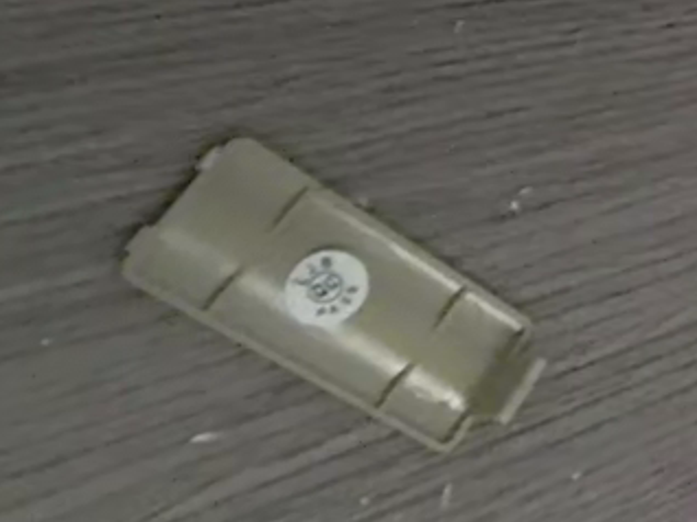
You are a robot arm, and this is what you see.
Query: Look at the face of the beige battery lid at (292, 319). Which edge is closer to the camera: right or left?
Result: The left edge.
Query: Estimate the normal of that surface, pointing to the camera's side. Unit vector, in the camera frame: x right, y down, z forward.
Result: x=0.42, y=0.01, z=-0.91
